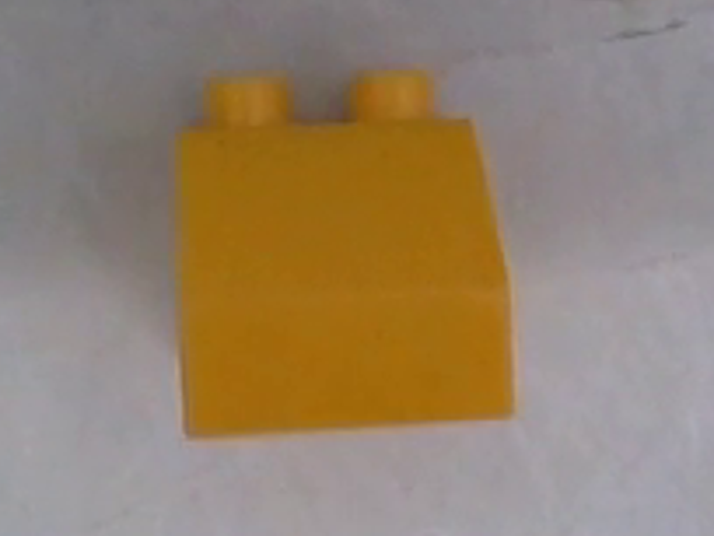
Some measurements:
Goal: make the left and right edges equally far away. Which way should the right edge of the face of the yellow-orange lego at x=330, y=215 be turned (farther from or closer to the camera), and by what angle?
turn it 2° closer to the camera
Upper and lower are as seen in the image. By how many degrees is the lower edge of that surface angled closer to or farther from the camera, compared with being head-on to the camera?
42° closer
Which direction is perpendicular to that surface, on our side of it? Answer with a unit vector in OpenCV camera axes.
(0.04, -0.65, -0.76)
